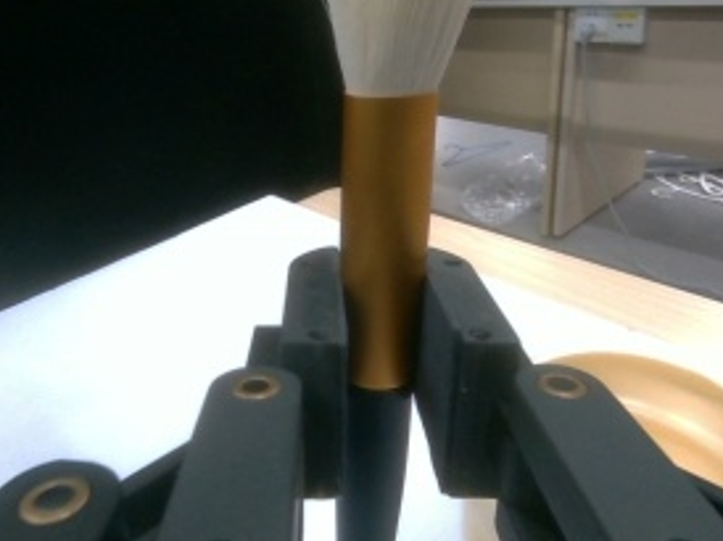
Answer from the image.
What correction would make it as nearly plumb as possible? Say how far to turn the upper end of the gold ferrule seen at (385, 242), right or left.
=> turn it left by 3 deg
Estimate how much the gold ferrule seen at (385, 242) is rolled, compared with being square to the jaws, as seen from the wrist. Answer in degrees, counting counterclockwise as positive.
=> 0
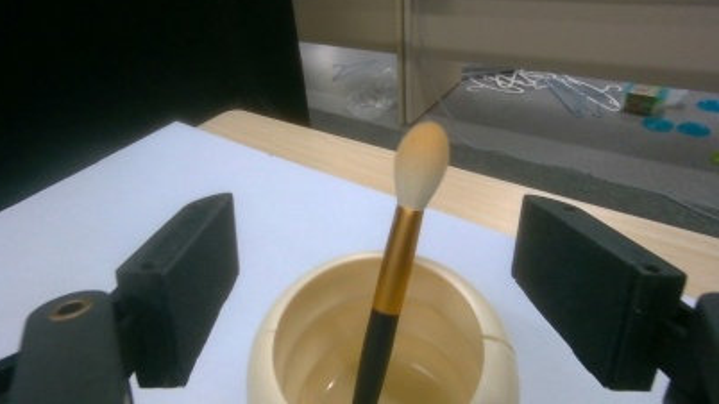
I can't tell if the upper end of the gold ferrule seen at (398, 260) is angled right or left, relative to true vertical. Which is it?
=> right
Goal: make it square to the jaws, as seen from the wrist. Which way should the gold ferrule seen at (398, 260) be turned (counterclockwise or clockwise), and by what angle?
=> turn it counterclockwise by 12 deg
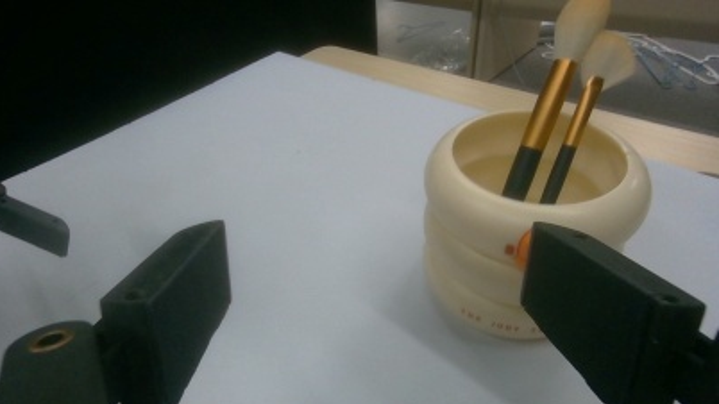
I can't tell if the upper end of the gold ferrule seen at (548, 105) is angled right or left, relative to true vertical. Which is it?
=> right
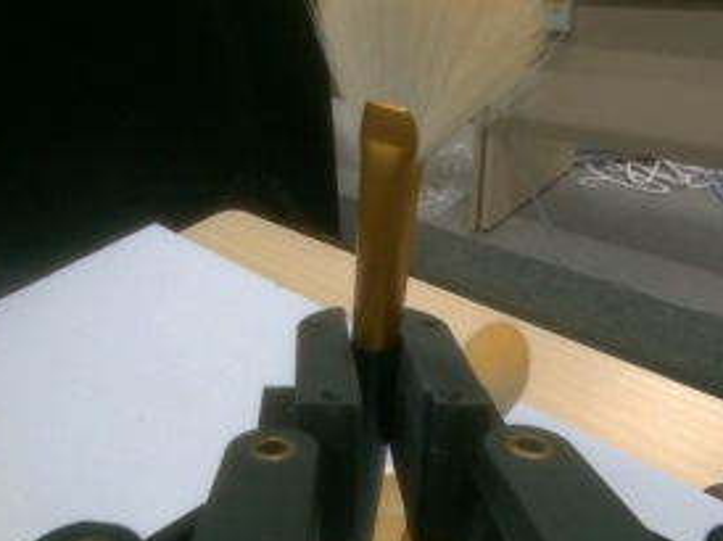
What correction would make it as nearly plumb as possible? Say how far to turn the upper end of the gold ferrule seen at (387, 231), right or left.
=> turn it left by 3 deg
